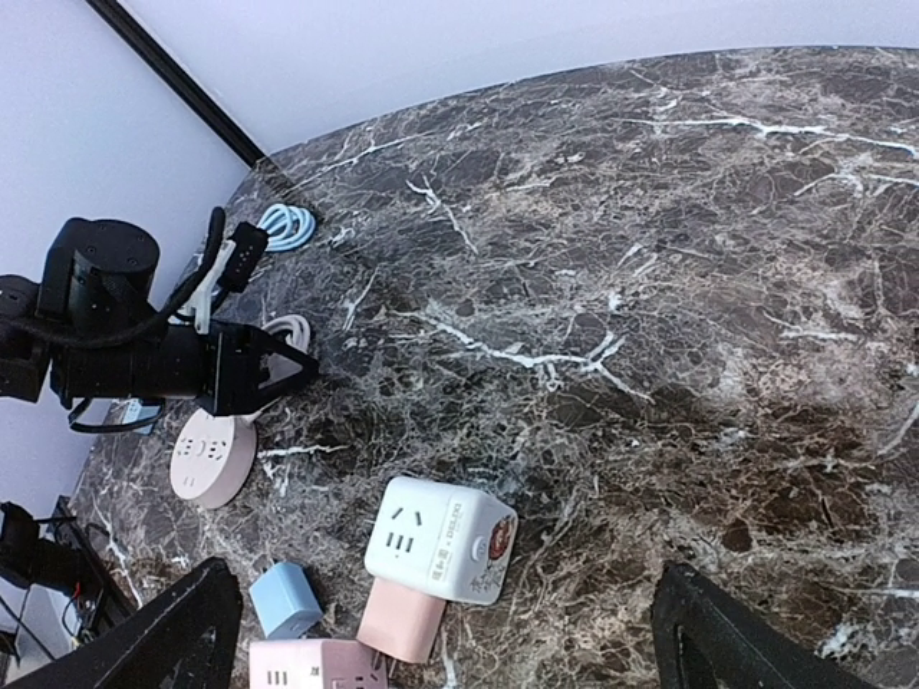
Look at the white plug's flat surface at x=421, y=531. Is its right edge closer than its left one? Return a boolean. True
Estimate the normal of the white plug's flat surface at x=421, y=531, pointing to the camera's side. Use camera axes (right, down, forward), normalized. (-0.48, -0.50, -0.72)
